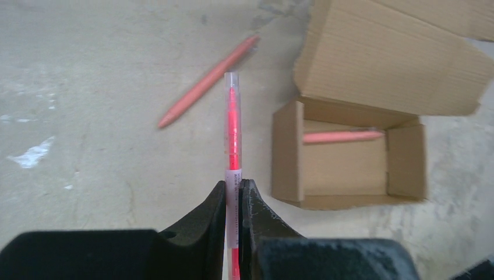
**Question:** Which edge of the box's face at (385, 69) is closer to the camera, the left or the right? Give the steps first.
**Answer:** Normal (right, down, forward): [0.29, 0.42, -0.86]
Result: the left edge

